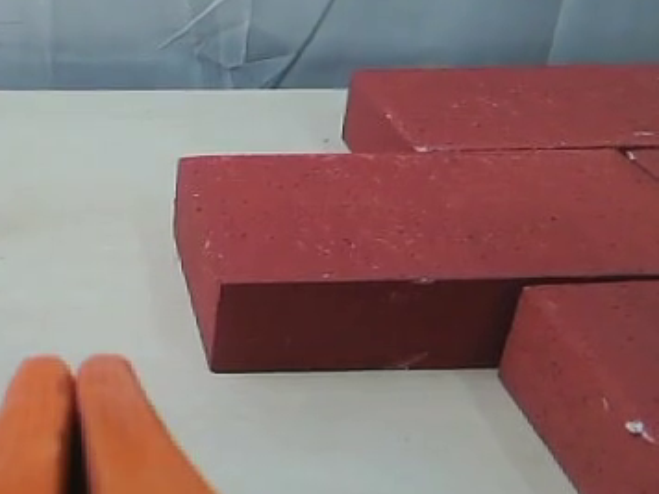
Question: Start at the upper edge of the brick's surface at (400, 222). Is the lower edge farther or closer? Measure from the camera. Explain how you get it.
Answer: Normal (right, down, forward): x=0.14, y=-0.84, z=-0.52
Result: Closer.

